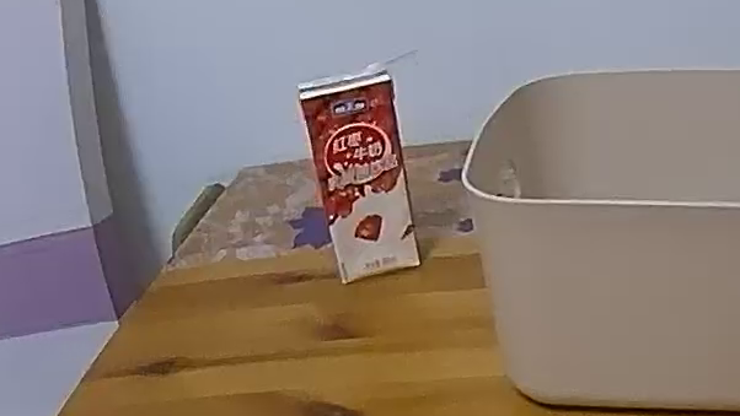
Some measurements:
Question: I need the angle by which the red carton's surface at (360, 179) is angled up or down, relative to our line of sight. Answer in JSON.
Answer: {"direction": "down", "degrees": 20}

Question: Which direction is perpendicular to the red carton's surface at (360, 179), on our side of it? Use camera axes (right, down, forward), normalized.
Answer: x=0.12, y=0.36, z=-0.92

